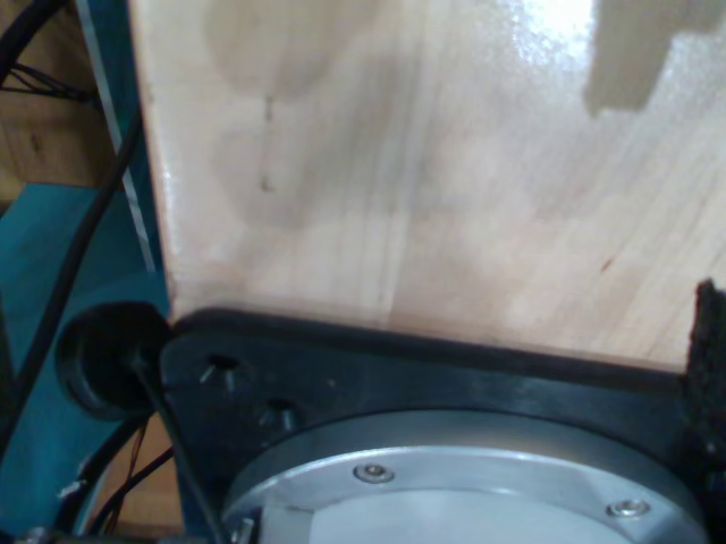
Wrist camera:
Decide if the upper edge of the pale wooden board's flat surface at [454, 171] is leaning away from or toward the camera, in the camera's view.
Toward
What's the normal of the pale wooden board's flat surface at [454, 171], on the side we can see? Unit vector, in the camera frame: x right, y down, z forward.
[-0.09, 0.68, -0.73]
